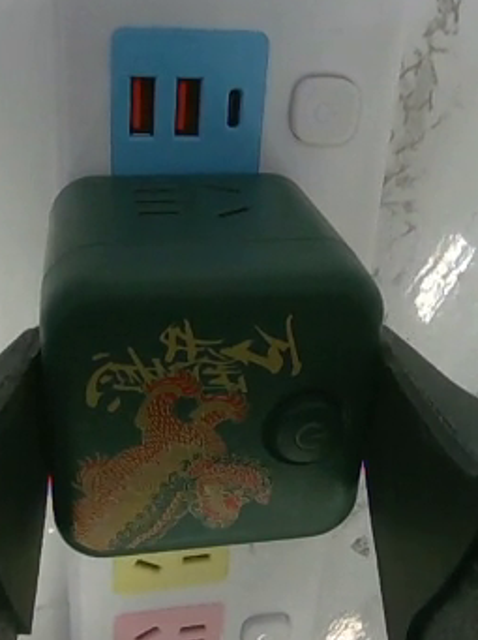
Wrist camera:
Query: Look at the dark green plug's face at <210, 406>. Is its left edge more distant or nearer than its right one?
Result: Nearer.
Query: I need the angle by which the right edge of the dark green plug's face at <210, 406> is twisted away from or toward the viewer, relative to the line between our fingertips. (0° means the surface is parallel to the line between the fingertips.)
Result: 10 degrees away from the viewer.
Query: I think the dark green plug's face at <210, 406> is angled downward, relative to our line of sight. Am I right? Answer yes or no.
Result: Yes.
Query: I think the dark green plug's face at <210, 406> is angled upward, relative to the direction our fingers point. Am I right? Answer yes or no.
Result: Yes.
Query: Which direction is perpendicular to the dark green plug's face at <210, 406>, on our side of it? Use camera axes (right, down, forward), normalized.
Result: x=0.19, y=0.40, z=-0.90
